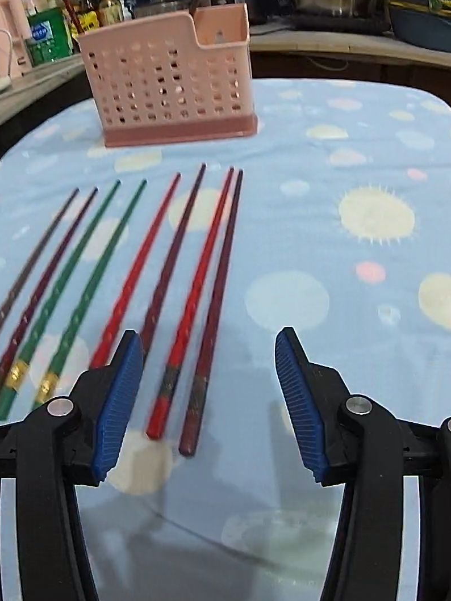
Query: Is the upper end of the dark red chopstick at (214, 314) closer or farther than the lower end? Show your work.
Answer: Ends: upper (241, 169); lower (185, 456)
Axis, lower to upper (right, down, forward): x=0.13, y=-0.78, z=0.62
Result: farther
